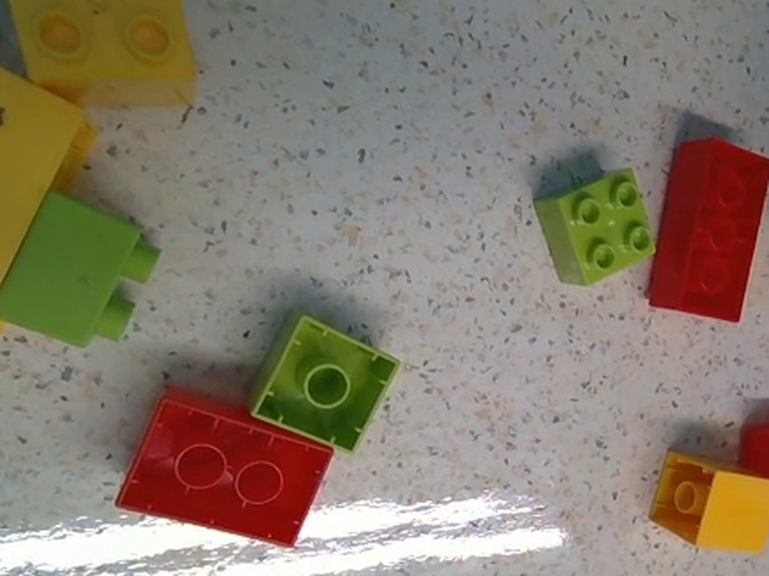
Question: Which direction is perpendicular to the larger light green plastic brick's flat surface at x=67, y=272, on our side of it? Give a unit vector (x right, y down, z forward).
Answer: [0.24, 0.06, -0.97]

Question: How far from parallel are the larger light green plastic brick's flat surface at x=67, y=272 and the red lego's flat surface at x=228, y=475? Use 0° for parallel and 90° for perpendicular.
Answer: 3°

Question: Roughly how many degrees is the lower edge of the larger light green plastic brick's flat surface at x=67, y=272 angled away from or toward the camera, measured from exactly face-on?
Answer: Away by 3°

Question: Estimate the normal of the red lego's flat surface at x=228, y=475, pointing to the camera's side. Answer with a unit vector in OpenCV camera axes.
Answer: [0.21, 0.02, -0.98]

